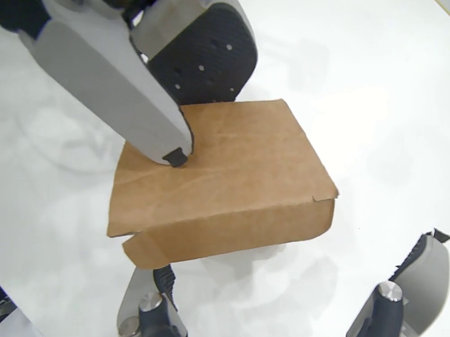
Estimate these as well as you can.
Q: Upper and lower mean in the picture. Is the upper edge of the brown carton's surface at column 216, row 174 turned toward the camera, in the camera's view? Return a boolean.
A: false
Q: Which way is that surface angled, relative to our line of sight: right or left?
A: left
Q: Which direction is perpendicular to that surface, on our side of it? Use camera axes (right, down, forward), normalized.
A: (-0.16, -0.72, -0.68)
